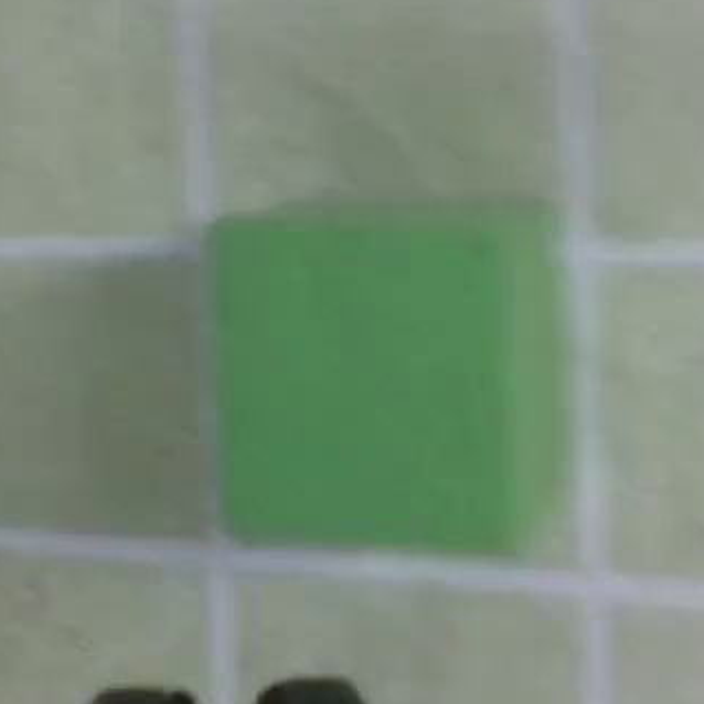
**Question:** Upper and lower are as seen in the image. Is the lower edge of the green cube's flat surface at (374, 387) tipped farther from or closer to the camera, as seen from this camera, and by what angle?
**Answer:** 5 deg farther

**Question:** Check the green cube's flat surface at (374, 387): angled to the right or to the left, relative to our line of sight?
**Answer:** left

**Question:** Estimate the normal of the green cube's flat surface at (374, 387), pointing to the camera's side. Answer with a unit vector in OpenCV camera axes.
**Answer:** (-0.24, 0.06, -0.97)

